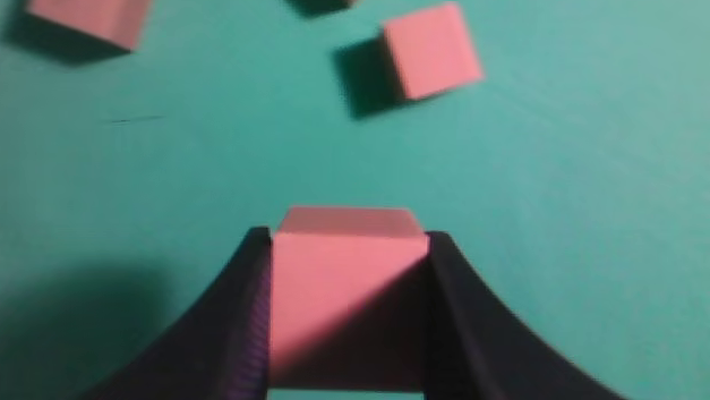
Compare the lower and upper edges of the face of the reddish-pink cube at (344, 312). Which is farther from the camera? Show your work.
Normal (right, down, forward): [0.04, 0.18, -0.98]
Result: lower
